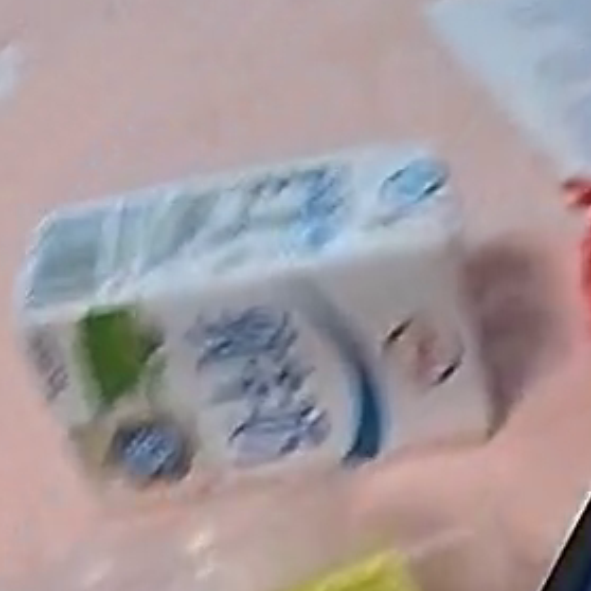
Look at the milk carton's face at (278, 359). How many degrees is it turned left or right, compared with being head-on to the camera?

3 degrees right

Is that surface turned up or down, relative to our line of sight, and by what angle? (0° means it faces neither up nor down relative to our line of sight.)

40 degrees down

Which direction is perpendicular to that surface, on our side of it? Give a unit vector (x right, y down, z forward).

x=0.05, y=0.61, z=-0.79

